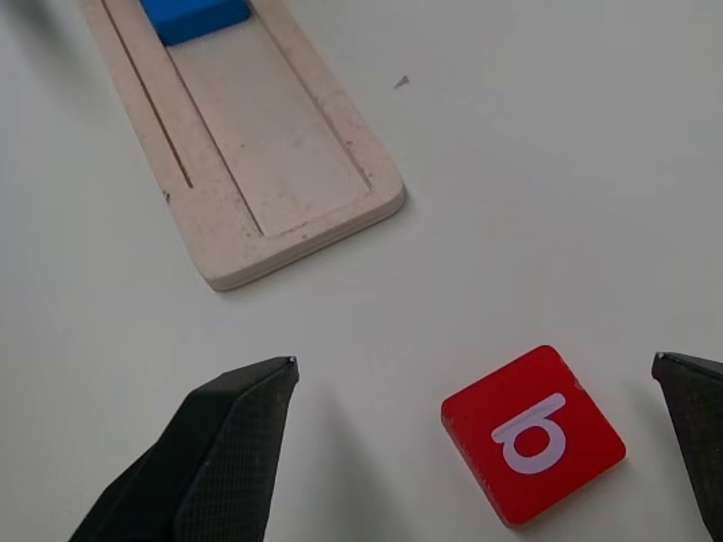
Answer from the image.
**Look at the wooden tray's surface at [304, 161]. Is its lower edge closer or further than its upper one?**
Closer

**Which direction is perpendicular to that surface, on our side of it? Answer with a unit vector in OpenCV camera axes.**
x=-0.03, y=-0.52, z=-0.86

